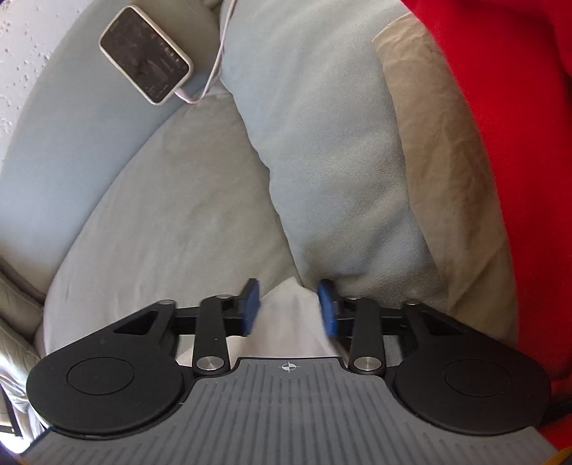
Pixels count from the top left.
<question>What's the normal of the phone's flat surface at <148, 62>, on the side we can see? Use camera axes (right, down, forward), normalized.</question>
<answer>x=0.02, y=0.61, z=-0.79</answer>
